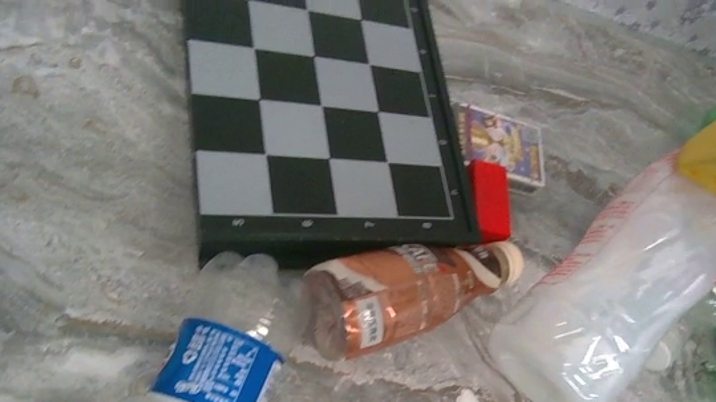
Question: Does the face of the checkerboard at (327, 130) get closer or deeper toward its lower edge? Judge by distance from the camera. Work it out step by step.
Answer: Normal (right, down, forward): [0.30, -0.49, -0.82]
Result: Closer.

